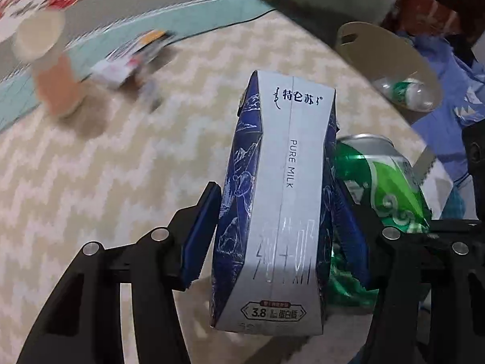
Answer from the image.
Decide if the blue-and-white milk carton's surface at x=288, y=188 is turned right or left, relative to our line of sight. right
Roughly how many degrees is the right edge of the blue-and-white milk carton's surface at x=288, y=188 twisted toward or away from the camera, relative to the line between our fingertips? 11 degrees away
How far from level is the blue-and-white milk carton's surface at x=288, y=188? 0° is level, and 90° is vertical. 6 degrees
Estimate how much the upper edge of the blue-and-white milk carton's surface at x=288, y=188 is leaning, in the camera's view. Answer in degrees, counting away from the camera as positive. 18
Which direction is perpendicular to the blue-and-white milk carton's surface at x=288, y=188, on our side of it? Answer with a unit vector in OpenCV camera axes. (0.09, -0.31, -0.95)
